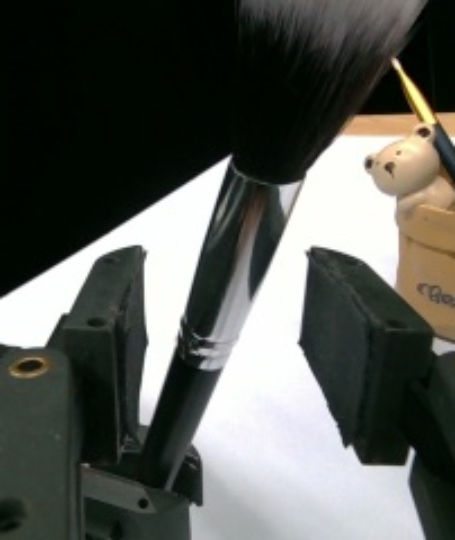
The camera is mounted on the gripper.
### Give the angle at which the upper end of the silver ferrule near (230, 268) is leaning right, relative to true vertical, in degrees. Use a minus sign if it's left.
35

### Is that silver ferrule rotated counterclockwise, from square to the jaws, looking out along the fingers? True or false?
False

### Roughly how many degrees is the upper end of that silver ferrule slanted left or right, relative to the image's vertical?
20 degrees right

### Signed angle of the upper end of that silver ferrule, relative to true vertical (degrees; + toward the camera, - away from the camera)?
10

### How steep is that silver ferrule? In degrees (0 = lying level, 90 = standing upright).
54 degrees

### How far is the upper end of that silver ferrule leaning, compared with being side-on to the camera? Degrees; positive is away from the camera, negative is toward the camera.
-33

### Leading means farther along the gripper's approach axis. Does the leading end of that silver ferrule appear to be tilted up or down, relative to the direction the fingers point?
Down

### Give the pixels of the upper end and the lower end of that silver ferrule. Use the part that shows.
(267, 169) and (194, 365)

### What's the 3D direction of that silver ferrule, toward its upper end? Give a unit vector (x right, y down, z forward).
[0.29, -0.80, -0.53]

